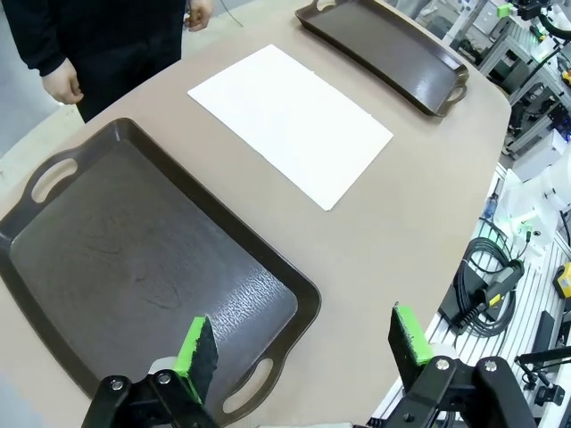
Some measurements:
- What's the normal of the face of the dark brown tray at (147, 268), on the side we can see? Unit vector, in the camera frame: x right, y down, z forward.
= [0.22, -0.38, -0.90]
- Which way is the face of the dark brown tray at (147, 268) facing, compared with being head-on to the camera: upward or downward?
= up
